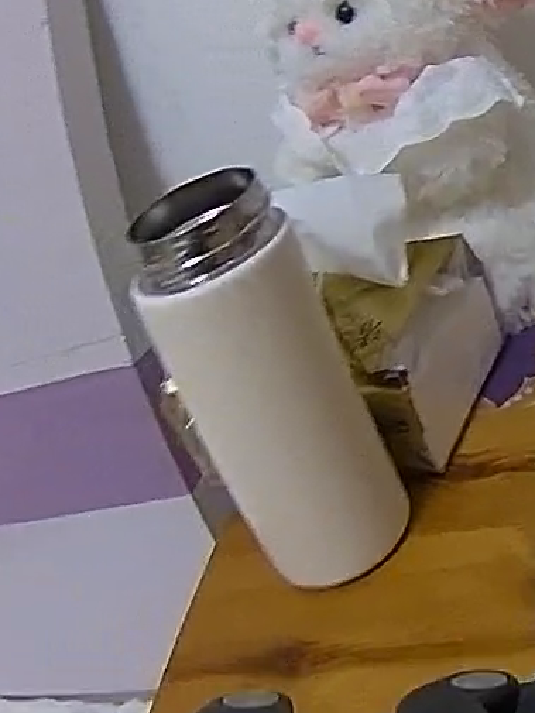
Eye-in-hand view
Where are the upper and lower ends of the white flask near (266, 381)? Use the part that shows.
(185, 182) and (362, 573)
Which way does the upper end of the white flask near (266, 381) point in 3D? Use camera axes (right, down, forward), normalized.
x=-0.39, y=-0.81, z=-0.44
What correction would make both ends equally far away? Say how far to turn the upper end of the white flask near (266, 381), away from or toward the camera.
Turn it 28 degrees away from the camera.
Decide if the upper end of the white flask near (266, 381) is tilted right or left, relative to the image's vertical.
Left.
